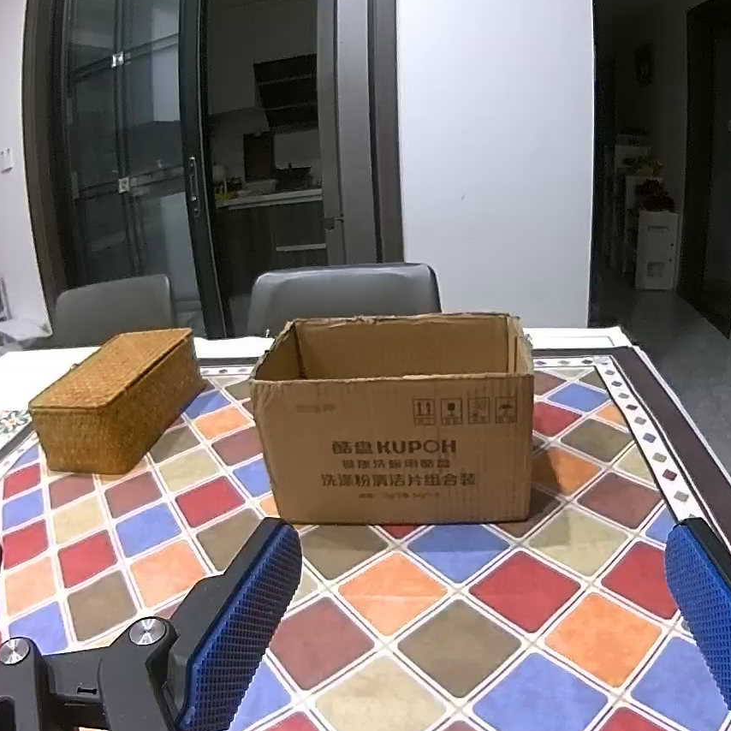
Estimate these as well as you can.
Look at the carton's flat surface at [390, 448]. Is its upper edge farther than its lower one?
no
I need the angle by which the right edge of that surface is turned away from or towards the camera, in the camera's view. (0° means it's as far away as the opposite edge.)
8° towards
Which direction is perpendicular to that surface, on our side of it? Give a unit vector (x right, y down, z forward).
x=-0.16, y=0.43, z=-0.89
